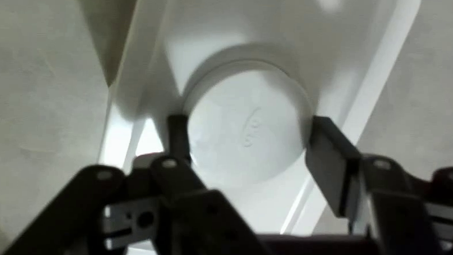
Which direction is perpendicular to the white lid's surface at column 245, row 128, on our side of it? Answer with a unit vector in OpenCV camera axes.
x=0.21, y=0.43, z=-0.88

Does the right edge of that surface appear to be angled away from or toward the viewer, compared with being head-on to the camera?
away

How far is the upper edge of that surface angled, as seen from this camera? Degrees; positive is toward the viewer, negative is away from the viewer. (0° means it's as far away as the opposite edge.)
26

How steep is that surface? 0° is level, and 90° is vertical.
0°

